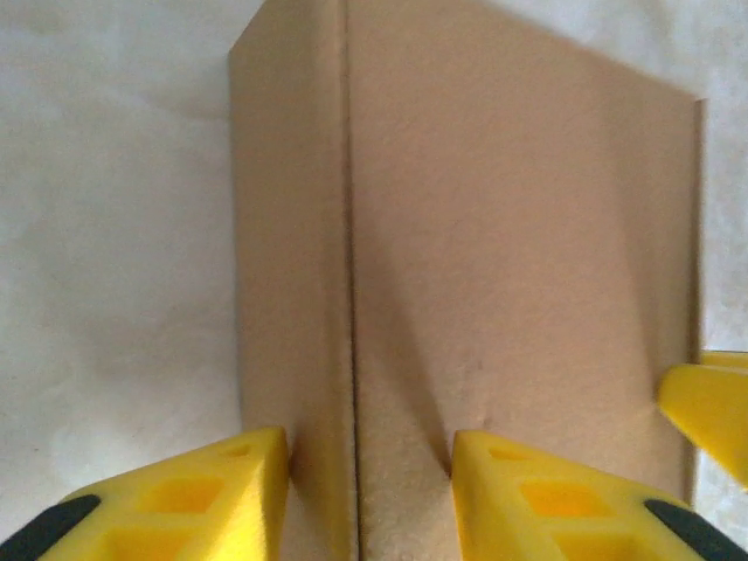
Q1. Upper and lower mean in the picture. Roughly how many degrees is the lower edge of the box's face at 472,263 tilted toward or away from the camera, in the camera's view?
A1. Toward by 2 degrees

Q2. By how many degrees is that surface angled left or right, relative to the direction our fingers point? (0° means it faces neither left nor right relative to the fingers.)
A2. Right by 36 degrees

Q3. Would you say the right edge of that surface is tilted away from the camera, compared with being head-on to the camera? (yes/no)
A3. Yes

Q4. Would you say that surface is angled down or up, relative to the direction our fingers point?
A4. Up

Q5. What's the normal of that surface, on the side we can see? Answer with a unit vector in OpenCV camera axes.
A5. [0.56, 0.01, -0.83]

